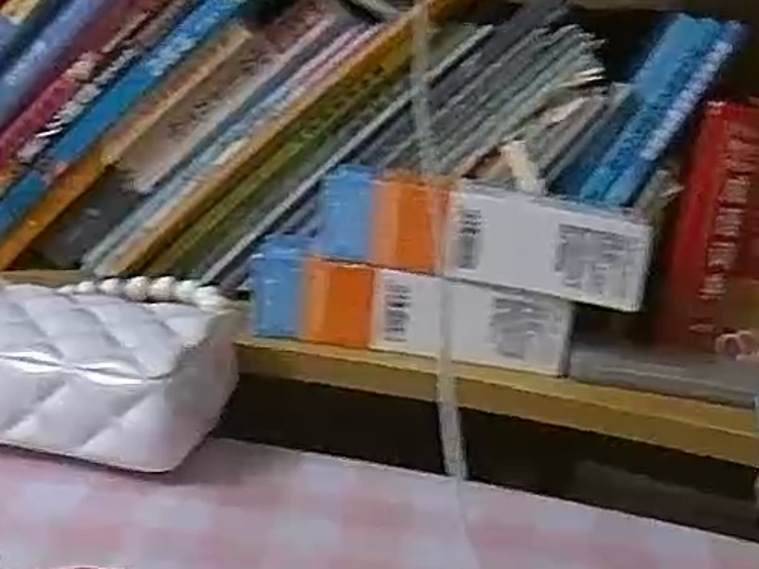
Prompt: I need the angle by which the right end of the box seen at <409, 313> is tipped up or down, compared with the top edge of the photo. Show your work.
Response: Ends: right <569, 344>; left <249, 288>
Result: 10° down

